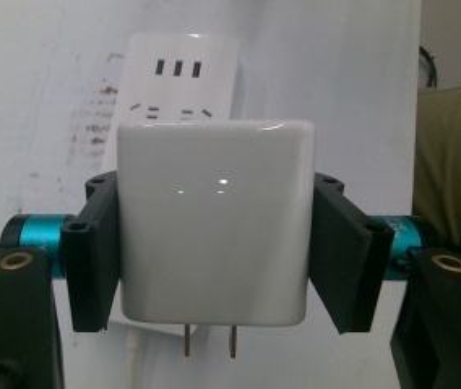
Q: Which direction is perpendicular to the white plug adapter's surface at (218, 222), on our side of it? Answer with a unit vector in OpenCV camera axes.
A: (0.09, 0.13, -0.99)
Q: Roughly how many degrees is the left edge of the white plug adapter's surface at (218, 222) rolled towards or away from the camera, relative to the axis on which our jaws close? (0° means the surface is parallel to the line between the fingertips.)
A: 3° away from the camera
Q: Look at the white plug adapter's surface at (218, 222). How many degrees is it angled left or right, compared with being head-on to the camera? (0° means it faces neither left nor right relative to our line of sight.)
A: 3° right
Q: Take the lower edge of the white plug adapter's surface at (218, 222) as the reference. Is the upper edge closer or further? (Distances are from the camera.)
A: closer
